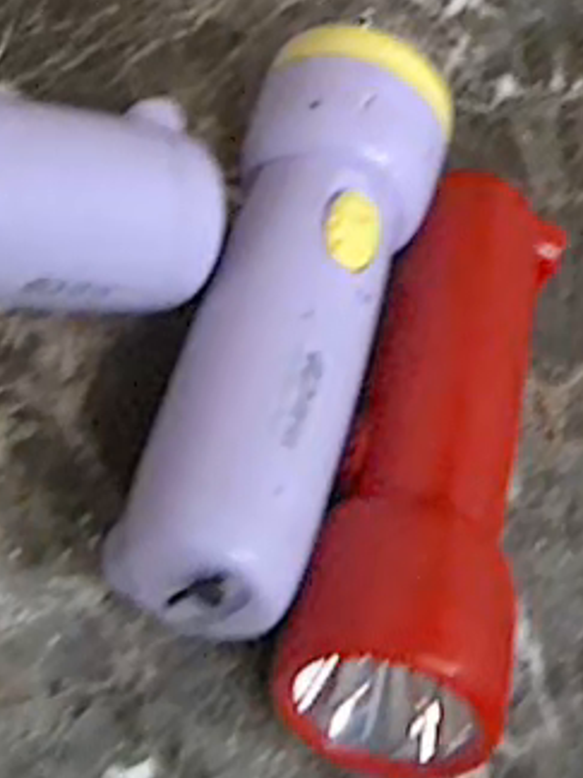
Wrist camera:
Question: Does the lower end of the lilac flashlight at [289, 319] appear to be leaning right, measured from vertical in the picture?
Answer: No

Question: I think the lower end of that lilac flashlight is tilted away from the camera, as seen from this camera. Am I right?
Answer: No

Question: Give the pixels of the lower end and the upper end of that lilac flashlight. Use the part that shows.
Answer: [190, 635] and [379, 33]

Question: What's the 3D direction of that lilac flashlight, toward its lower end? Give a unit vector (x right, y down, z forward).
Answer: x=-0.28, y=0.84, z=-0.47

